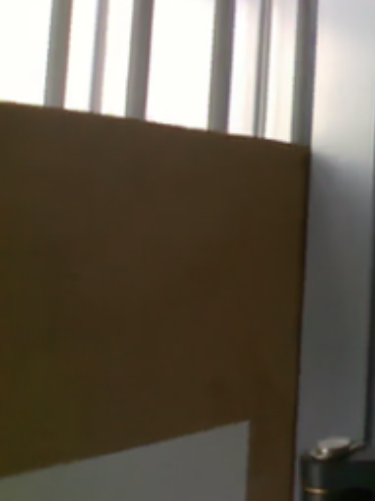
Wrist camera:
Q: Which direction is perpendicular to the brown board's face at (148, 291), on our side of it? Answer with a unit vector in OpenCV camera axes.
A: x=0.68, y=0.04, z=-0.73
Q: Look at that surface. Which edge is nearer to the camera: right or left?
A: the left edge
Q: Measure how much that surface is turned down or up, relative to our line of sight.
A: down by 5 degrees
